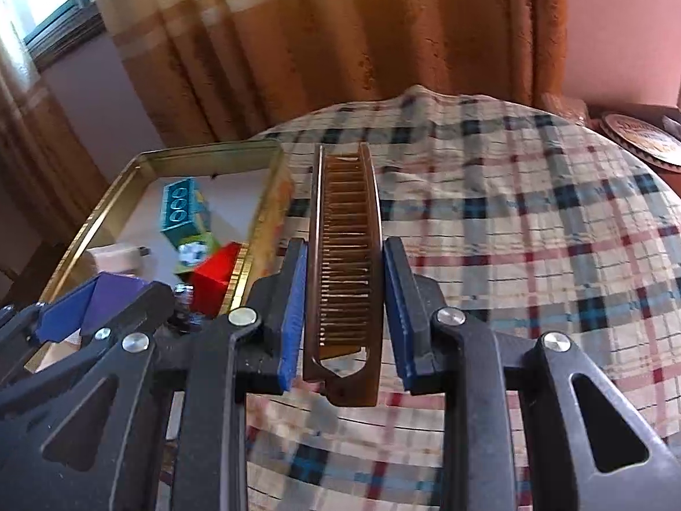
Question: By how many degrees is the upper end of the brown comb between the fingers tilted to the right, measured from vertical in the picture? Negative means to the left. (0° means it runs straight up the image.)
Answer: 0

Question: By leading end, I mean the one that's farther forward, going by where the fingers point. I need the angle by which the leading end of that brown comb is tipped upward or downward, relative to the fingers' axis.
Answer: 40° upward

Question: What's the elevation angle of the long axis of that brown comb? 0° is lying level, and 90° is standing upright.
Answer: 19°

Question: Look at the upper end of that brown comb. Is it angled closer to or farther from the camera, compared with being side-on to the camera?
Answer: farther from the camera

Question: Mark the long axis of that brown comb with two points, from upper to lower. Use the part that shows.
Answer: [345, 144] and [346, 406]

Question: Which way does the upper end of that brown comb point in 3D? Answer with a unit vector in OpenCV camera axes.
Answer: (0.01, -0.94, 0.34)

